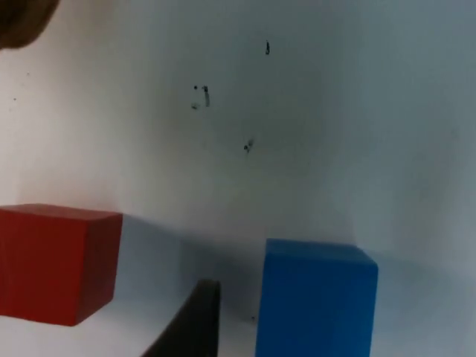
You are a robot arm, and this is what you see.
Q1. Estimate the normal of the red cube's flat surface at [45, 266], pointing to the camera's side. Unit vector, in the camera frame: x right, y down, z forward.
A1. (-0.07, -0.04, -1.00)

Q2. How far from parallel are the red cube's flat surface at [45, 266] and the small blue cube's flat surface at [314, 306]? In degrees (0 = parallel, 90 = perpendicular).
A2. 1°

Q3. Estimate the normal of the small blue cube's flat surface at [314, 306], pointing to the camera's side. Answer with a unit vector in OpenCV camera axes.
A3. (-0.08, -0.04, -1.00)

